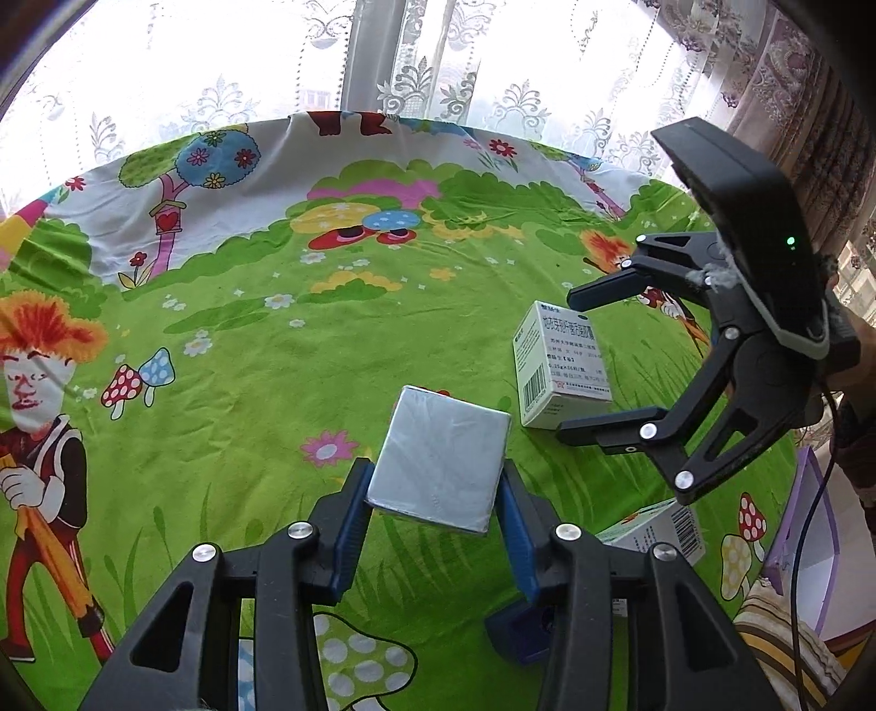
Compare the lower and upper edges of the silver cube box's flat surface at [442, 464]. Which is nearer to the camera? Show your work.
Normal (right, down, forward): [0.07, -0.54, -0.84]
Result: The lower edge.
